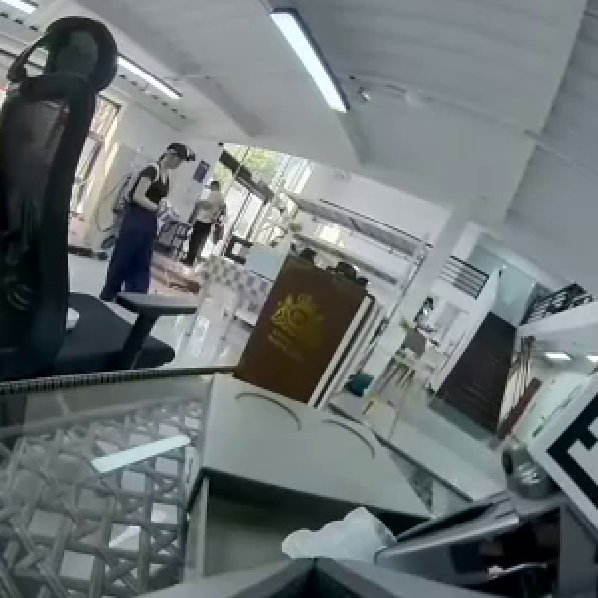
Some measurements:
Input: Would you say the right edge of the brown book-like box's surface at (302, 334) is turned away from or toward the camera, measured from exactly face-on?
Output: Toward.
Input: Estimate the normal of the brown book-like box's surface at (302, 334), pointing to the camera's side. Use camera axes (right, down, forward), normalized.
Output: (-0.50, -0.21, -0.84)
